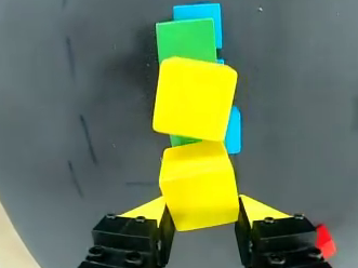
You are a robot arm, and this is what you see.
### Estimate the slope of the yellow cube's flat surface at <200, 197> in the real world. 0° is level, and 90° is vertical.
4°

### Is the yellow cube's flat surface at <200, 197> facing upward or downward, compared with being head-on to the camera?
down

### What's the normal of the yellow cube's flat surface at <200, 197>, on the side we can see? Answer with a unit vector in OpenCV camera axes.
x=-0.04, y=0.33, z=-0.94

